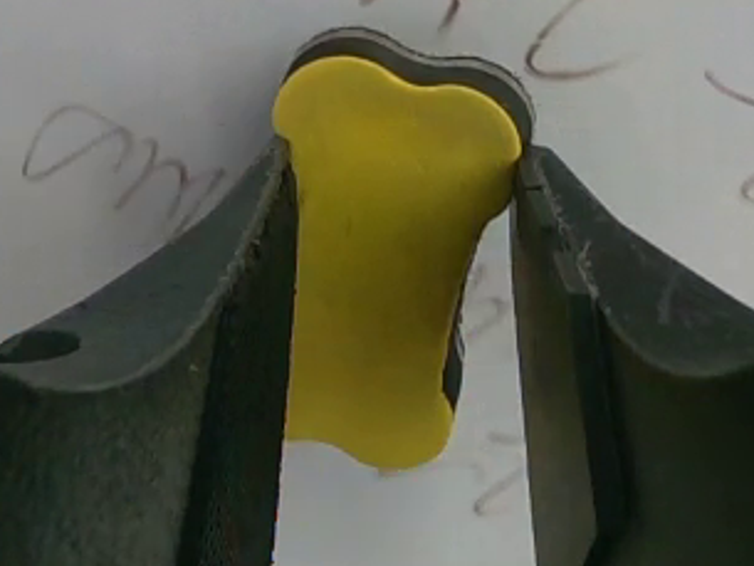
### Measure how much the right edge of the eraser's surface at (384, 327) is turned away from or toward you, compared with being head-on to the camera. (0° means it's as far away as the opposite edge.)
3° toward.

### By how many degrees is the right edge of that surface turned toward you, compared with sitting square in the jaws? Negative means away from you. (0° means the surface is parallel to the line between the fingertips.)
0

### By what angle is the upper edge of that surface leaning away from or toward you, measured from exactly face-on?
37° toward.

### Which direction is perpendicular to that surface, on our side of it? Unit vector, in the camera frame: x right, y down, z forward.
x=-0.04, y=0.56, z=-0.82

